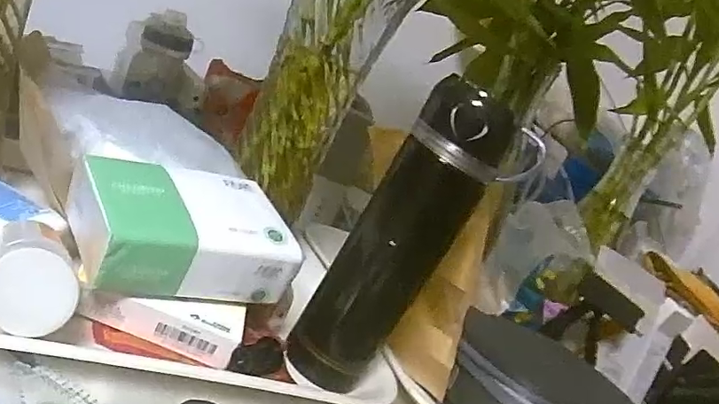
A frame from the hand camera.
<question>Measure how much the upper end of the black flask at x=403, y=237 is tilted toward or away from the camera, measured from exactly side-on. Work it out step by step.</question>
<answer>Ends: upper x=491, y=94; lower x=307, y=379
Axis, lower to upper (right, down, forward): [0.51, -0.82, -0.24]
Result: 15° toward the camera.</answer>
